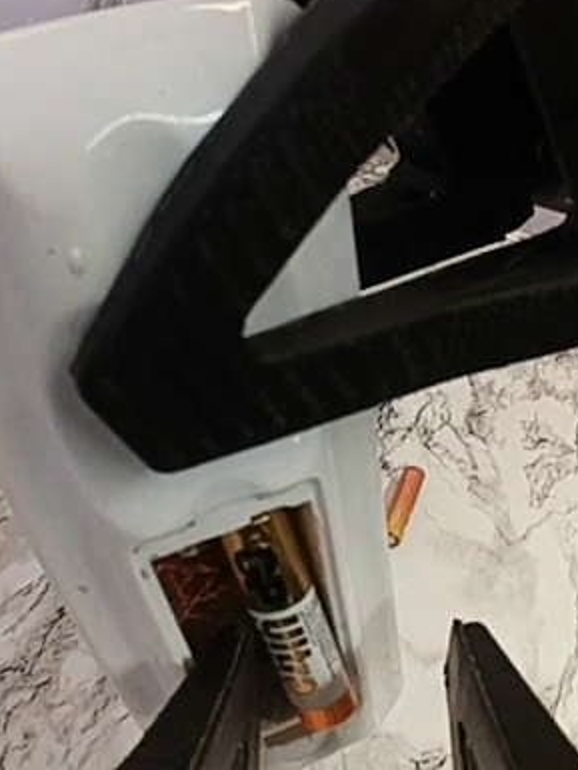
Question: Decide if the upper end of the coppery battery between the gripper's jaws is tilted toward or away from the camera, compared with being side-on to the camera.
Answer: Toward

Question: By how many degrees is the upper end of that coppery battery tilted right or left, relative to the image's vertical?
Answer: 22 degrees left

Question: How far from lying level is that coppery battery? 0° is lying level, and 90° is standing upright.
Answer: 57 degrees

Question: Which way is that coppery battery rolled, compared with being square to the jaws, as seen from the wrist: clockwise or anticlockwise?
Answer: Anticlockwise

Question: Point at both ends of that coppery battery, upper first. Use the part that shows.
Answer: column 251, row 518 and column 336, row 726

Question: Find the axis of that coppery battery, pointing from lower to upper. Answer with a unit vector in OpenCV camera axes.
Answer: [-0.24, -0.86, -0.45]

